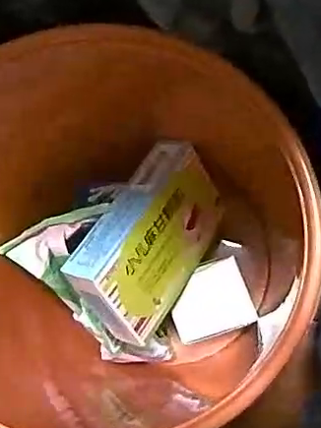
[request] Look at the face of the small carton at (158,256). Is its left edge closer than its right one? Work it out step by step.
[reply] Normal (right, down, forward): [0.76, 0.13, -0.64]
Result: Yes
